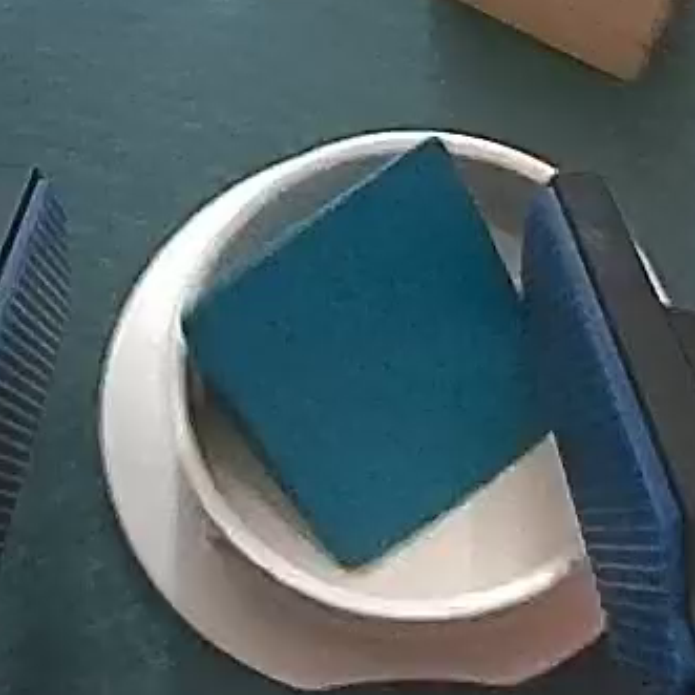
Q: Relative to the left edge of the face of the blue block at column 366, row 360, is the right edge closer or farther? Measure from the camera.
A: farther
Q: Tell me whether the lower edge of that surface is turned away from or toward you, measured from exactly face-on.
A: away from me
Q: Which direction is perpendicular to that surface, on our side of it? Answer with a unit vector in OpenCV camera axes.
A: [0.24, 0.23, -0.94]
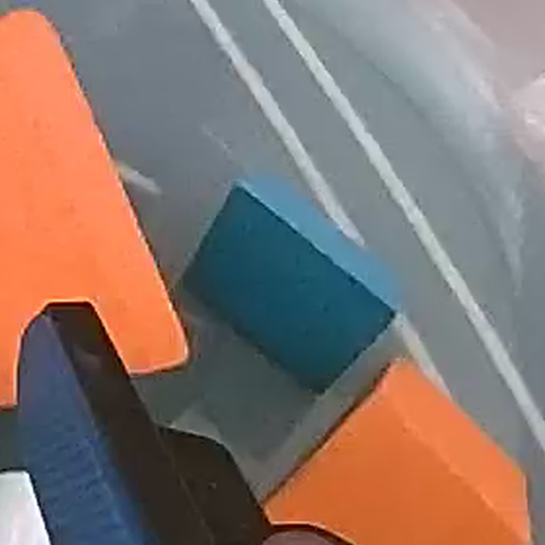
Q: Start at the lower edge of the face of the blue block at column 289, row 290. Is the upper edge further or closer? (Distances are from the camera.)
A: closer
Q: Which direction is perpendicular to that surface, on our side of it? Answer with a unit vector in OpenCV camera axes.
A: [-0.45, 0.62, -0.64]
